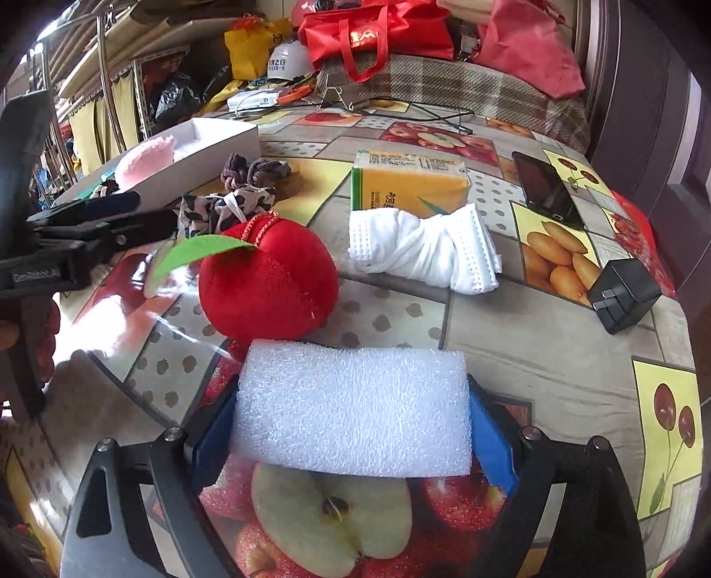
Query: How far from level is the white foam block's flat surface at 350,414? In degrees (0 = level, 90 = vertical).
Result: 3 deg
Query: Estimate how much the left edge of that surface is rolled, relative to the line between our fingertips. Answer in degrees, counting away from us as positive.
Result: 1
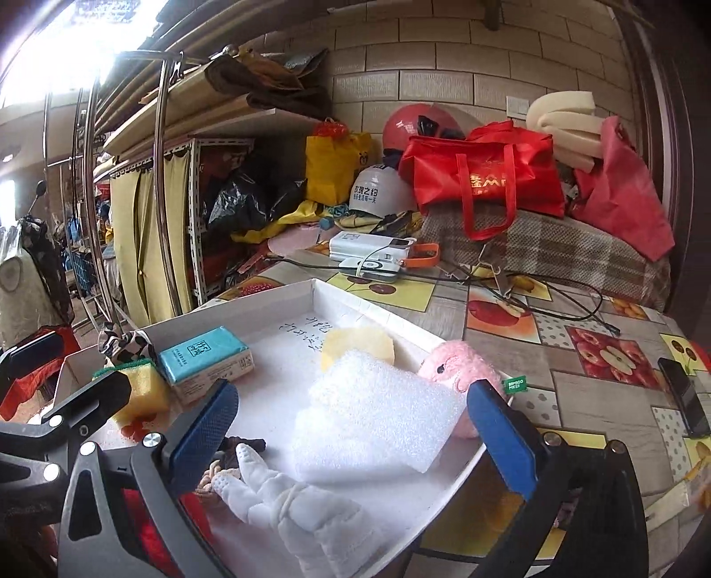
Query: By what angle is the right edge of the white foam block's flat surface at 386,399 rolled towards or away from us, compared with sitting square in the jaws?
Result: towards by 8 deg
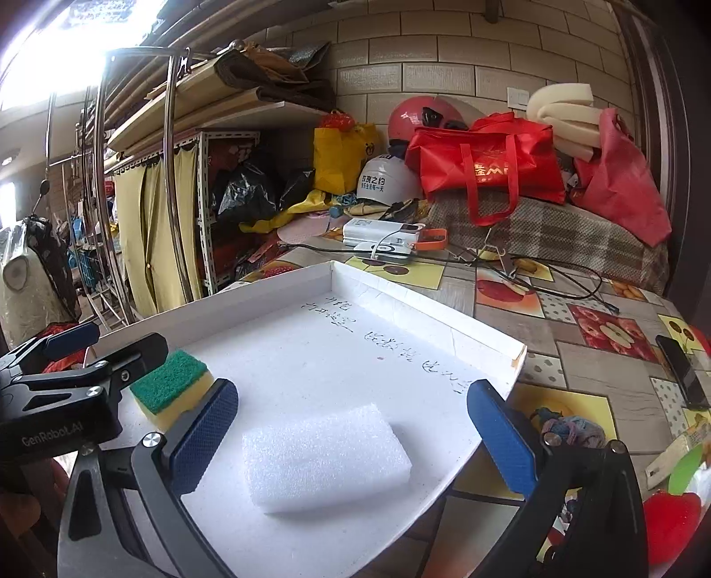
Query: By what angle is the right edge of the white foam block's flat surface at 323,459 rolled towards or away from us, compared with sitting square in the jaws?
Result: away by 1 deg
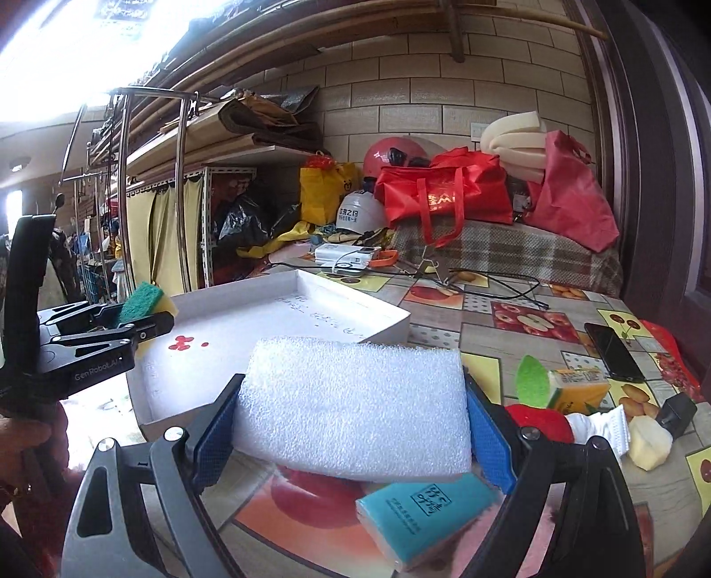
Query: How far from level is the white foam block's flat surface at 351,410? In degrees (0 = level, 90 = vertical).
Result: 25 deg
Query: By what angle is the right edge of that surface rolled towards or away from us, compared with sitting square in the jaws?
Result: towards by 1 deg
